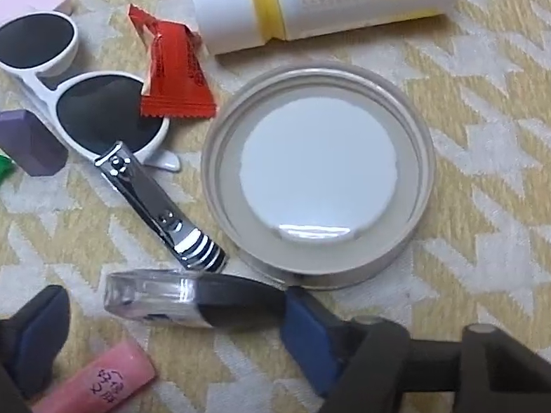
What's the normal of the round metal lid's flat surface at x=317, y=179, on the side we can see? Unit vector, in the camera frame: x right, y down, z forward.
(-0.09, -0.36, -0.93)
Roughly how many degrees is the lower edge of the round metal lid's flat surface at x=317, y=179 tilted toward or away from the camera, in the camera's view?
Toward the camera by 24 degrees.
